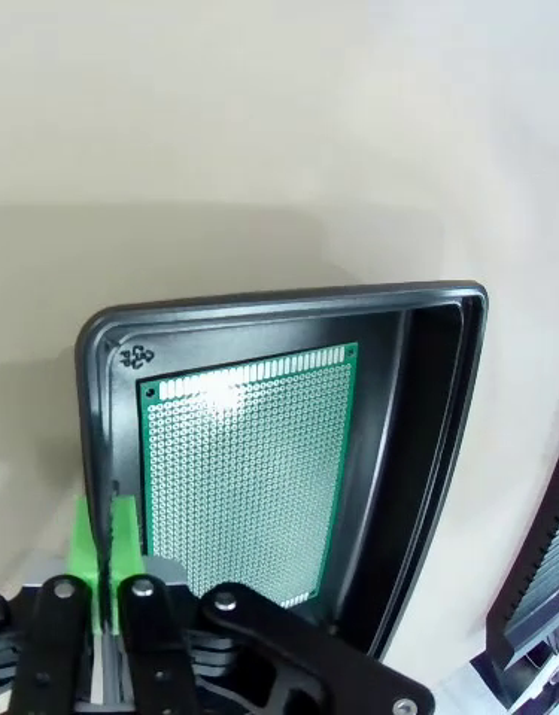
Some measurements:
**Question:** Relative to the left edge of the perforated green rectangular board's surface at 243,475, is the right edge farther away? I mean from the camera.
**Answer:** yes

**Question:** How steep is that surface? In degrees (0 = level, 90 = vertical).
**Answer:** 2 deg

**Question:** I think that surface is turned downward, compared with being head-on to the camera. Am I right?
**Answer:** yes

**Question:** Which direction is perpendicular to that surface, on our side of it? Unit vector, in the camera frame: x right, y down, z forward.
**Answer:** x=0.53, y=0.34, z=-0.78

